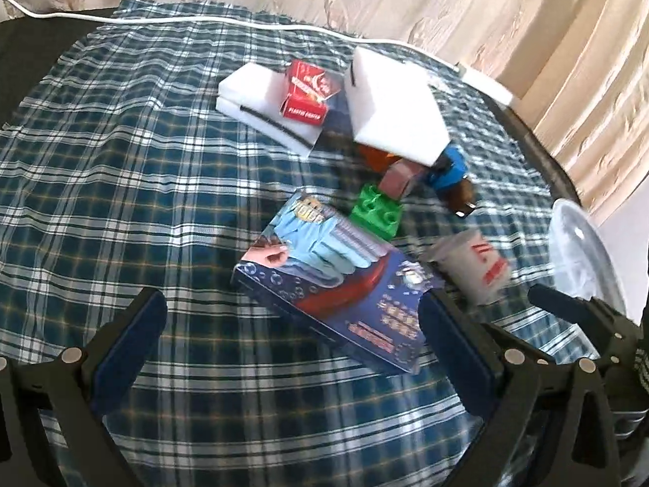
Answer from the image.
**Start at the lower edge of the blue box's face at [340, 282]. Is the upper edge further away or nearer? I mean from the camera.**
further away

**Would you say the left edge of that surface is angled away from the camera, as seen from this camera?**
no

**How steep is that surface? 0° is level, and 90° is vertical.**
4 degrees

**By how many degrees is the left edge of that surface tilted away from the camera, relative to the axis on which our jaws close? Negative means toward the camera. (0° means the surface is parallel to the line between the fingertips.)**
-12

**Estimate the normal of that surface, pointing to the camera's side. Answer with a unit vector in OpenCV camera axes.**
(0.32, -0.44, -0.84)

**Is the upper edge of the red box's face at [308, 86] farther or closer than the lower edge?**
farther

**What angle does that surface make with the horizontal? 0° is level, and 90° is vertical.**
1 degree

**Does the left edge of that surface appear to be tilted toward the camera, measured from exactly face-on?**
yes

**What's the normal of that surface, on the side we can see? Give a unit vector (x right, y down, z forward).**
(0.33, -0.49, -0.81)

